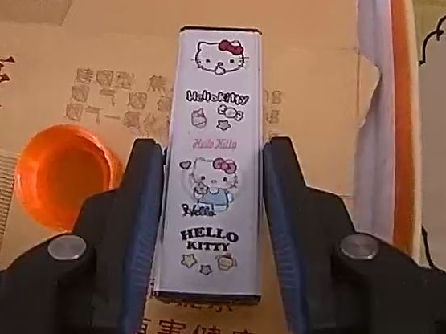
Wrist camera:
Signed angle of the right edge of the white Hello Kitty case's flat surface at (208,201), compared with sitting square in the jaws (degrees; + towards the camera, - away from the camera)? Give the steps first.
Normal (right, down, forward): (-0.05, -0.24, -0.97)
Line between the fingertips: (1.00, 0.00, 0.02)
Result: 4
